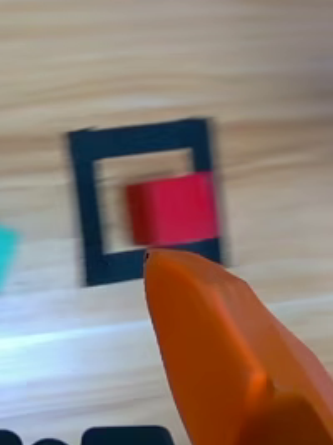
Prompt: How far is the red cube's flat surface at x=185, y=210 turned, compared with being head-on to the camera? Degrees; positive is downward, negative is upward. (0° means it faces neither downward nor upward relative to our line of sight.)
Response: -4

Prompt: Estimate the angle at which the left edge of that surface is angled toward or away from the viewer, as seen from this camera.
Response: 25 degrees toward.

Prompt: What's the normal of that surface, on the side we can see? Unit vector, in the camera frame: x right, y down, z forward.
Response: [0.40, -0.04, -0.91]

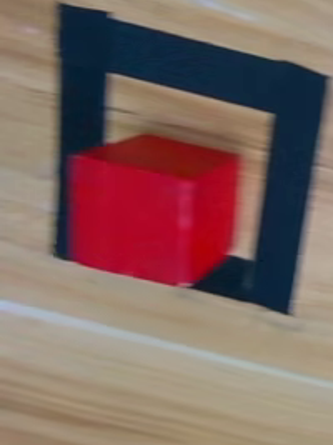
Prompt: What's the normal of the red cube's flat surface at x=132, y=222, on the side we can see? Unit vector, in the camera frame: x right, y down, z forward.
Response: [-0.50, 0.30, -0.81]

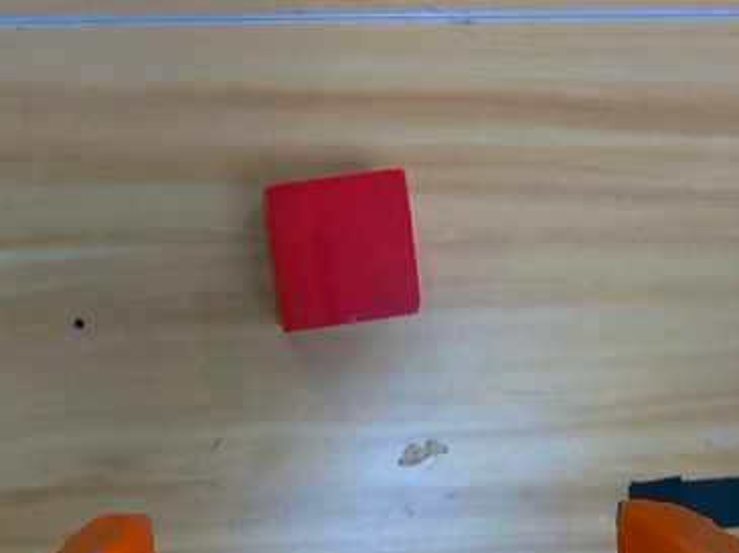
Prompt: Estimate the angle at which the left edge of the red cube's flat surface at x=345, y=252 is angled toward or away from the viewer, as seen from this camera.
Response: 5 degrees toward.

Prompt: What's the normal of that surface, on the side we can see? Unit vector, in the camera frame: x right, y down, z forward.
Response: [0.12, -0.03, -0.99]

